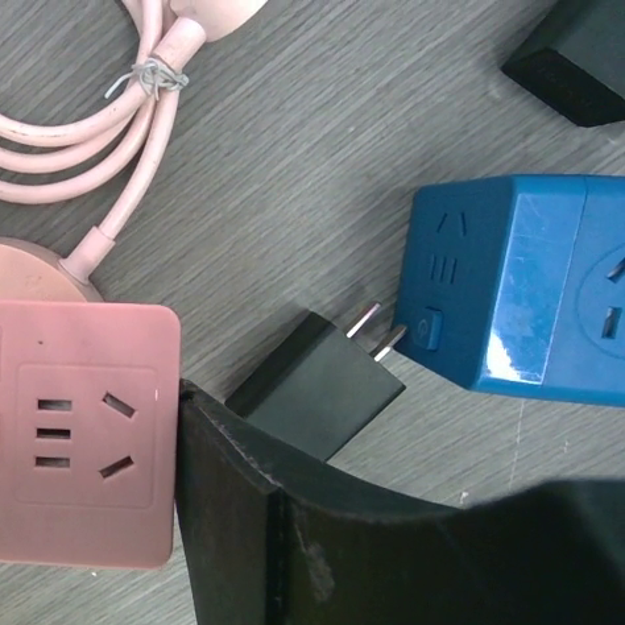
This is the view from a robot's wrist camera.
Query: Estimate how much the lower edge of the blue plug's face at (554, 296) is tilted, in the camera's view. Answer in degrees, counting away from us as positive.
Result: 9
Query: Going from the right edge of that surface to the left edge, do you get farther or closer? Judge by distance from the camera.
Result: closer
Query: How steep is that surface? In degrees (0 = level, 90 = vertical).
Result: 2 degrees
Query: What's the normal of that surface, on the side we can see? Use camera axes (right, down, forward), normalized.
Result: x=0.21, y=0.16, z=-0.96
